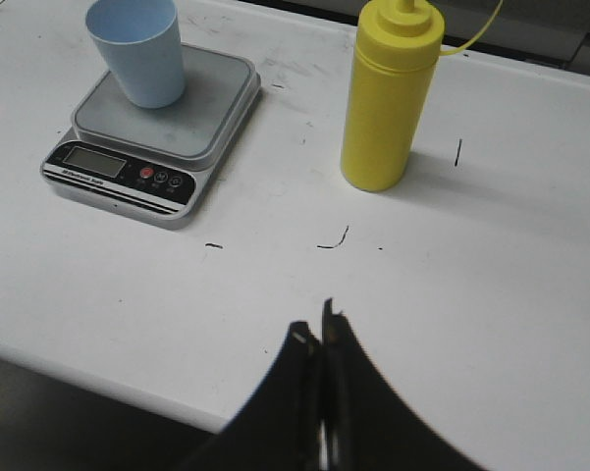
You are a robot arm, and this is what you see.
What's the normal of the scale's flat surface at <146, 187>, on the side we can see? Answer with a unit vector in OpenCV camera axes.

(-0.04, -0.42, -0.91)

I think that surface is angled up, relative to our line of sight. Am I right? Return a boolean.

true

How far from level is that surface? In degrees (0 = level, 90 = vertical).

7°

